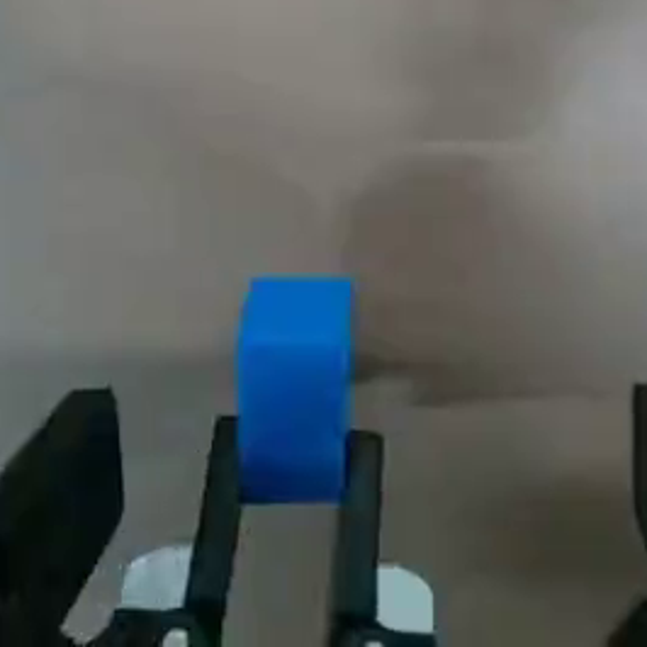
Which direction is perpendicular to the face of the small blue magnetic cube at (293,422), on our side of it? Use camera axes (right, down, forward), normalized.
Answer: (-0.02, 0.50, -0.86)
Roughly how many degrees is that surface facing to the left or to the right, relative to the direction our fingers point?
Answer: To the right by 5 deg
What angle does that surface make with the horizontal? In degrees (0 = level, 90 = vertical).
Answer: 7 deg
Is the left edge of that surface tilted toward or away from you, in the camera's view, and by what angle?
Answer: Away from me by 3 deg
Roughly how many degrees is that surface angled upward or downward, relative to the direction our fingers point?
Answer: Downward by 8 deg
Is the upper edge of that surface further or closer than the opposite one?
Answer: Closer
